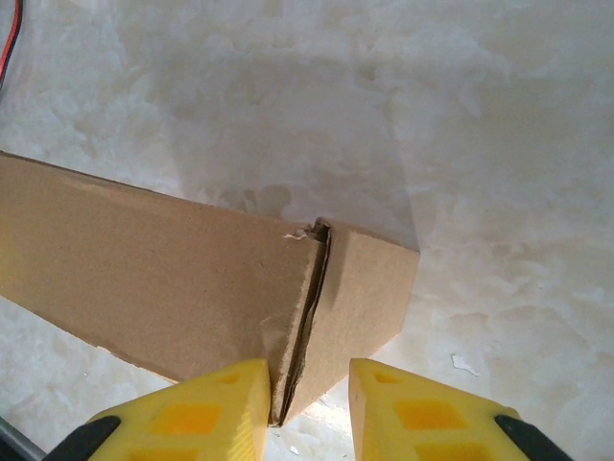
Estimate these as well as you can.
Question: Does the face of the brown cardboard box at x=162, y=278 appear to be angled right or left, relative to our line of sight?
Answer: Left.

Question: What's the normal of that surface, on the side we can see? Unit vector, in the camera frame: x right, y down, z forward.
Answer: x=-0.44, y=-0.03, z=-0.90

